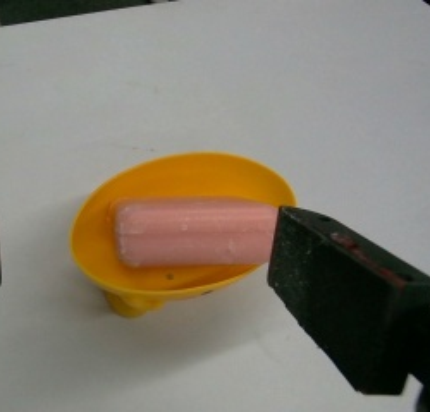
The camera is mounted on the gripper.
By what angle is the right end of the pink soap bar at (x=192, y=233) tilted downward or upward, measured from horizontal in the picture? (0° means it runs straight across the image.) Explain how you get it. Ends: right (x=276, y=233); left (x=115, y=232)
Result: 0 degrees
